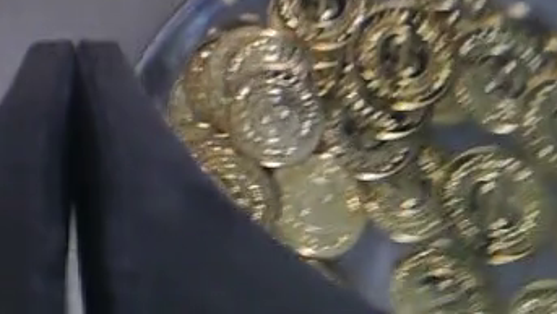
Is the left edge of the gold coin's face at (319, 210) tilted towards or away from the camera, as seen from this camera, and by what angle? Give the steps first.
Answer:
Normal (right, down, forward): x=-0.16, y=0.22, z=-0.96
Result: 7° away
